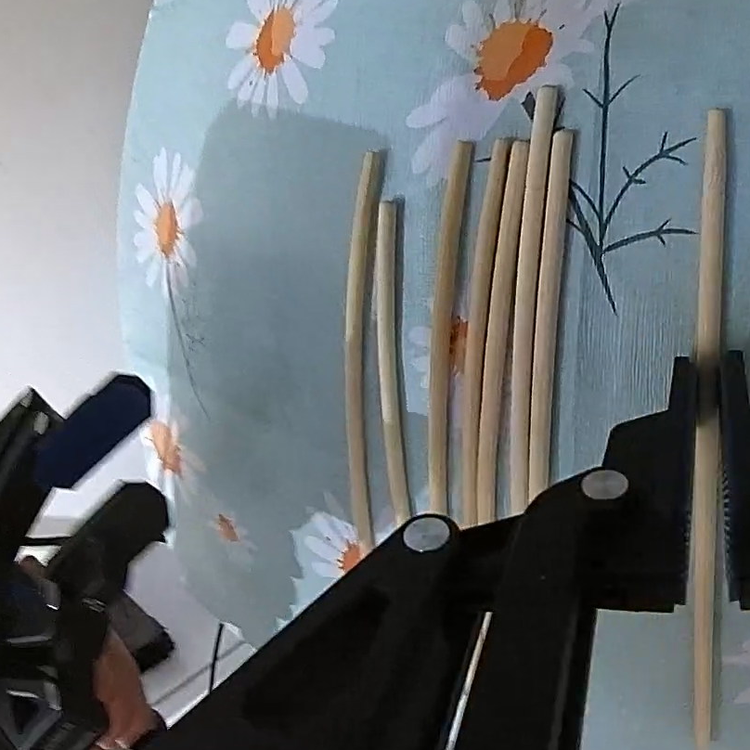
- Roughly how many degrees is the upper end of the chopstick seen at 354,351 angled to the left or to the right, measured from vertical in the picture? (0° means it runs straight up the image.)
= To the right by 1°.
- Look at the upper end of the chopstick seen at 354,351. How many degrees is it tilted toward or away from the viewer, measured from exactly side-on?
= Toward the viewer by 21°.
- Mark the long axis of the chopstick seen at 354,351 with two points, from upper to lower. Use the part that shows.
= 372,150 and 365,551
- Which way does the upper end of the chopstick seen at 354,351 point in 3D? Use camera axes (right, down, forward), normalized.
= (0.04, -0.93, -0.36)
